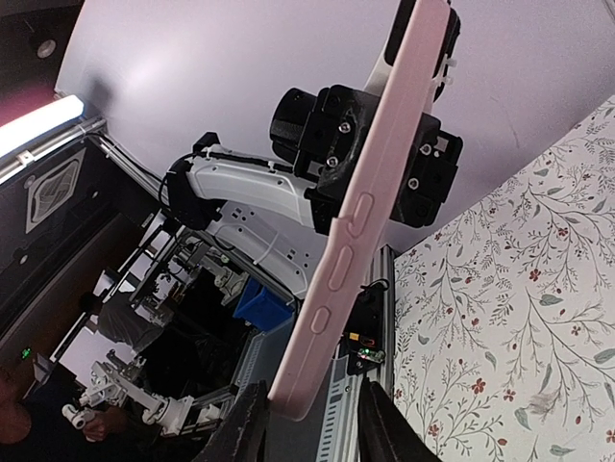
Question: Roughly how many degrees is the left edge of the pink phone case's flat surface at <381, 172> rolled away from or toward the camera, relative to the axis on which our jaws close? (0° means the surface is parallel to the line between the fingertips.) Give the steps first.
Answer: Normal (right, down, forward): (0.06, -0.01, -1.00)
Line between the fingertips: (1.00, -0.02, -0.01)
Result: Toward the camera by 4 degrees.

